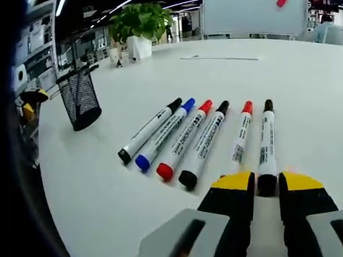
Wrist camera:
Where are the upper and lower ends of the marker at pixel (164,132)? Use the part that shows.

(194,99) and (138,166)

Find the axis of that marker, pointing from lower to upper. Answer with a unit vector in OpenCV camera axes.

x=0.52, y=-0.59, z=0.62

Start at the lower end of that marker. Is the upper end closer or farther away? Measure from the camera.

Farther away

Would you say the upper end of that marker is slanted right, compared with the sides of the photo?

Yes

